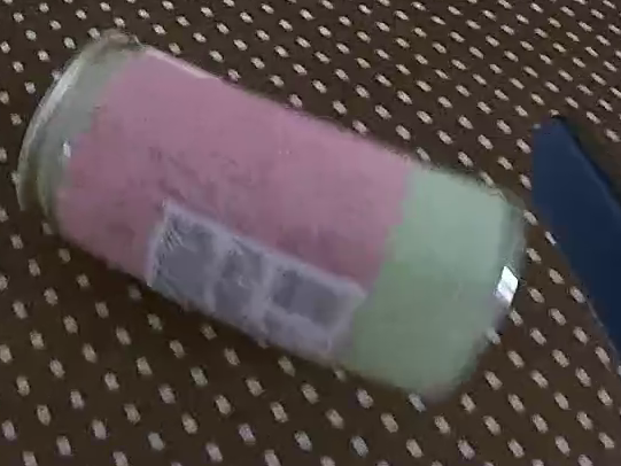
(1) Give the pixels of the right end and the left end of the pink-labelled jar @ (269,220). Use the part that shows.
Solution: (504,318) and (42,101)
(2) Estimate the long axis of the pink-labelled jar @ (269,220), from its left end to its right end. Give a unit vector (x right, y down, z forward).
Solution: (0.90, 0.43, -0.04)
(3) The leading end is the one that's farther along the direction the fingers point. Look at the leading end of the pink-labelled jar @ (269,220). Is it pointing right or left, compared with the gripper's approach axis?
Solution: left
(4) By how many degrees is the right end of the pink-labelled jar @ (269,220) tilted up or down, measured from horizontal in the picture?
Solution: 25° down
